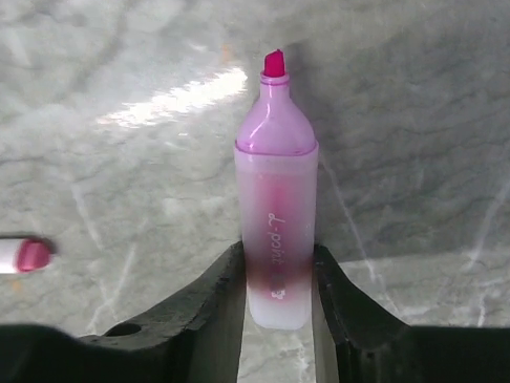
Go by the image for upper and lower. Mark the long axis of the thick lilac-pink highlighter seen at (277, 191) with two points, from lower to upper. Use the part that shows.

(282, 329) and (271, 51)

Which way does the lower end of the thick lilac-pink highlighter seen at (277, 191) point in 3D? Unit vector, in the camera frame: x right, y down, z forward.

[0.06, 0.84, 0.53]

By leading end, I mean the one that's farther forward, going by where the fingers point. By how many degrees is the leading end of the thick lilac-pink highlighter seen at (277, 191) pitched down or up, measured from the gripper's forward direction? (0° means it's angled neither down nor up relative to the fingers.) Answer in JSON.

{"direction": "up", "degrees": 74}

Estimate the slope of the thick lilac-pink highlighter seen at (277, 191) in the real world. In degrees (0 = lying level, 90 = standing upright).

3 deg

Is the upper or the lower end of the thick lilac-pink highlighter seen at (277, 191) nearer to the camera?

upper

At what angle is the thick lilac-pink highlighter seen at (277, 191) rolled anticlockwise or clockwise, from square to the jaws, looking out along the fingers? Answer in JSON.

{"direction": "none", "degrees": 0}

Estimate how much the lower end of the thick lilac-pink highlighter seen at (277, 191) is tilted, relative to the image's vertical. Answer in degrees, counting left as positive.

-2

